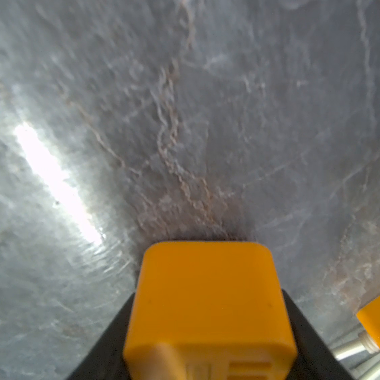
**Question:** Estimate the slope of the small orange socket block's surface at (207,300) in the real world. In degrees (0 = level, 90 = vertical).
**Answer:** 84 deg

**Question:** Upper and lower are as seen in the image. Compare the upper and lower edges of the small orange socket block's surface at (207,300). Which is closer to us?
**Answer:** lower

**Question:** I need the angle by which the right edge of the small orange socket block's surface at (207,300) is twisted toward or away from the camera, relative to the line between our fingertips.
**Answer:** away by 2 deg

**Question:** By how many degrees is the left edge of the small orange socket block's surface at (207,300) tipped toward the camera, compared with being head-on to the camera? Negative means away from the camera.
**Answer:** 3

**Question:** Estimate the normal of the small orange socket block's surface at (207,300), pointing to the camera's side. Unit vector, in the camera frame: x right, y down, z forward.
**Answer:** [0.00, -0.73, -0.68]

